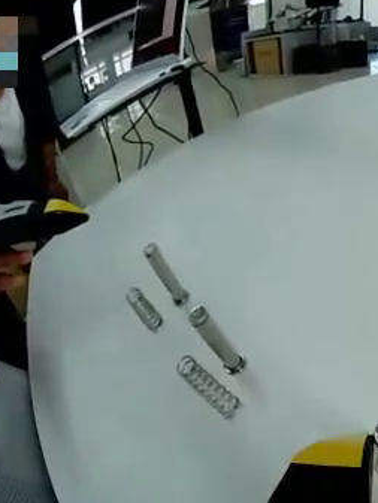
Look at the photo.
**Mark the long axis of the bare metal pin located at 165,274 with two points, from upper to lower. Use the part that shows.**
147,245 and 184,302

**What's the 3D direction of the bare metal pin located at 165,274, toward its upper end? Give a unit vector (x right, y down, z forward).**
(-0.41, -0.70, -0.58)

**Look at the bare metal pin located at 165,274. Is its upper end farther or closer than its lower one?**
closer

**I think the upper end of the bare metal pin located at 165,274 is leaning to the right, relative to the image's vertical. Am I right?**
no

